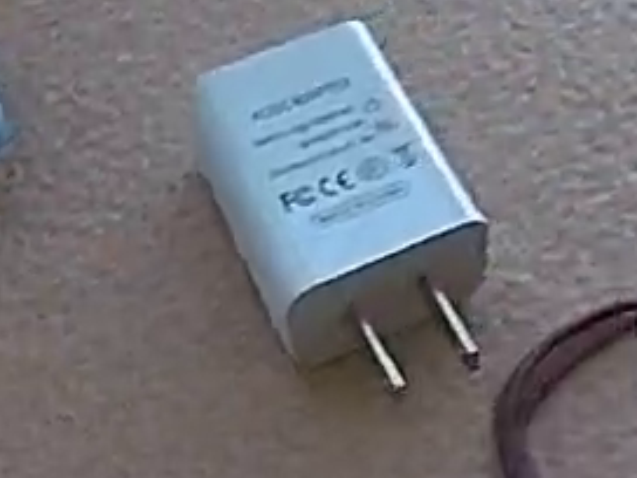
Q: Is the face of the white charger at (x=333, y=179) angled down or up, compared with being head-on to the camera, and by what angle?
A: up by 36 degrees
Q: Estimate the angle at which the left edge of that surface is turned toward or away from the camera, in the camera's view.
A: away by 3 degrees
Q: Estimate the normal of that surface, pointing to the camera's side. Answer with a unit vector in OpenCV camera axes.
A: (-0.06, -0.55, -0.83)
